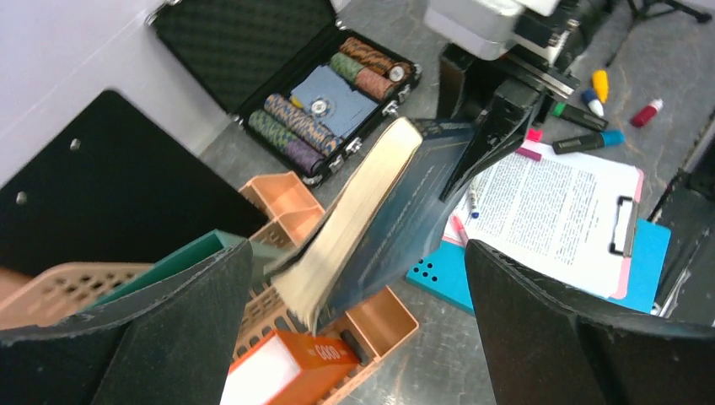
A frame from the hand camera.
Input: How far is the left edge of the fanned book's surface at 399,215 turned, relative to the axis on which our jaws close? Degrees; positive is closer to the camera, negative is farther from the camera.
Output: 46
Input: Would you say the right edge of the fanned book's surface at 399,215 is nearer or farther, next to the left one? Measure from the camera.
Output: Farther.
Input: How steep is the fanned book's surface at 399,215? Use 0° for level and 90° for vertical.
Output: 87 deg.
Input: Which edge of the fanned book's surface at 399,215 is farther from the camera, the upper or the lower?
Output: Lower.
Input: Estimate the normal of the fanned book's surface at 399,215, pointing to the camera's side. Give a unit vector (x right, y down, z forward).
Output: x=0.72, y=0.58, z=-0.39
